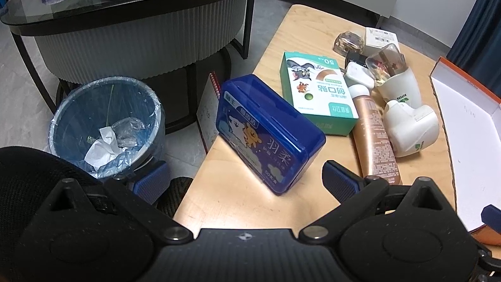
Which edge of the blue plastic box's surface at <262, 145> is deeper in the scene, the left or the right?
left
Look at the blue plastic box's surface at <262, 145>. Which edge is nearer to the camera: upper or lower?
upper
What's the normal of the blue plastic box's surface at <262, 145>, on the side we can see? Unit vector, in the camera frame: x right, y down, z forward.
x=-0.71, y=0.44, z=-0.55
